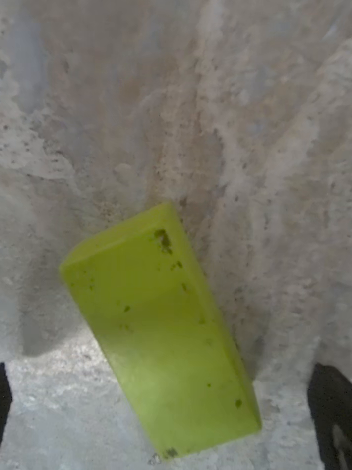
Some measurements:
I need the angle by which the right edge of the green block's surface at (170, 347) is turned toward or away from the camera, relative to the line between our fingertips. Toward the camera by 6 deg.
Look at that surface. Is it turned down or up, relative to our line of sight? Down.
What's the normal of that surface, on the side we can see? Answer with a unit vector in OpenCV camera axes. x=-0.04, y=0.38, z=-0.93
